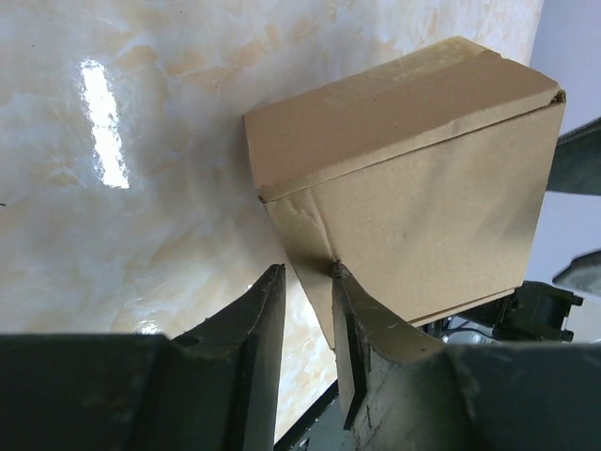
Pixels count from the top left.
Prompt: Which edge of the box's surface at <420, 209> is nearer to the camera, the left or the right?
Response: left

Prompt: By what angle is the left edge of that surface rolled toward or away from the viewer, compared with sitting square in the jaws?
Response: toward by 12°

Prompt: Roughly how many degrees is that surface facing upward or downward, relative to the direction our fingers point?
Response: up by 10°

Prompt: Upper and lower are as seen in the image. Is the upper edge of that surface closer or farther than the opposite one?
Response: closer

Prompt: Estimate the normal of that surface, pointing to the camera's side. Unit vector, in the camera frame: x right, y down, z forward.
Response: [0.19, 0.62, -0.76]

